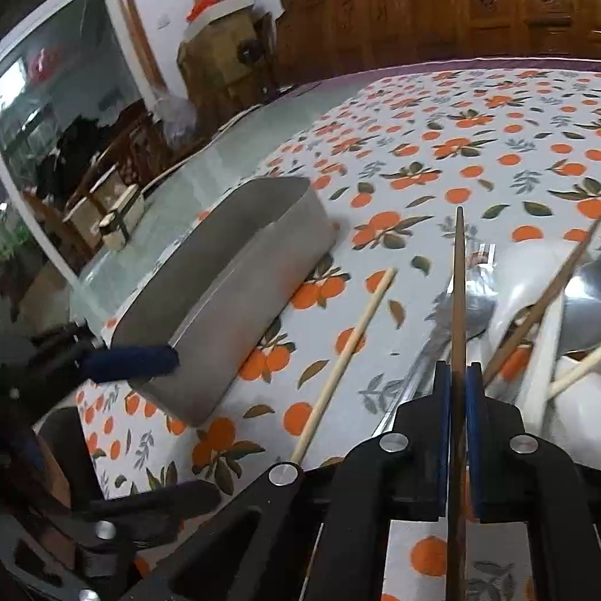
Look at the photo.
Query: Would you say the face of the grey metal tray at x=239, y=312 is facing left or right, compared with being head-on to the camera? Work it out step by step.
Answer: Normal (right, down, forward): [0.64, 0.21, -0.74]
Result: Right.
